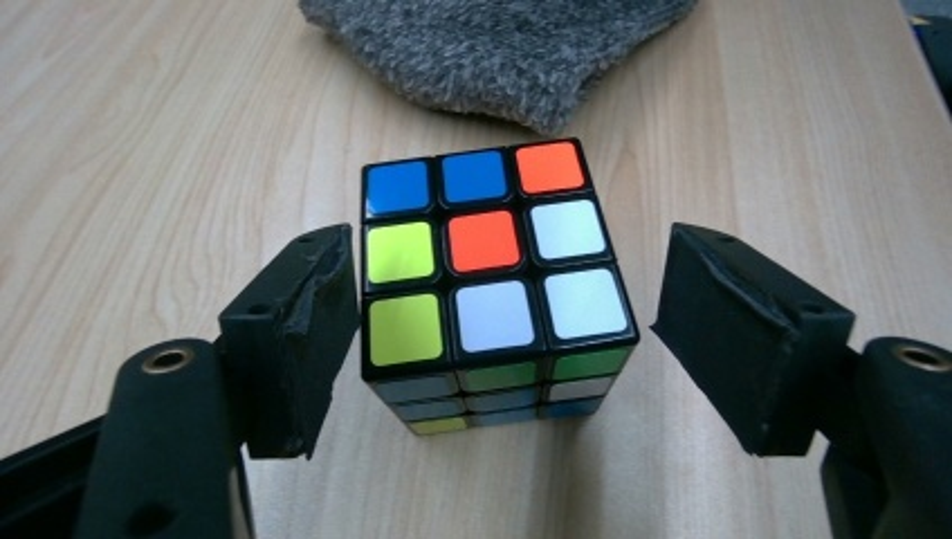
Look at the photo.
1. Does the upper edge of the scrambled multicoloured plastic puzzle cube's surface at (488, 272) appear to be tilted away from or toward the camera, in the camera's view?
Away.
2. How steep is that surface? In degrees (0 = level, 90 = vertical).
2 degrees.
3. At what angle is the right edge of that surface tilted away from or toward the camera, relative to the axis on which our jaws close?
4 degrees toward.
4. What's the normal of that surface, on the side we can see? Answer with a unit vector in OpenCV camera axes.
[-0.07, -0.46, -0.89]
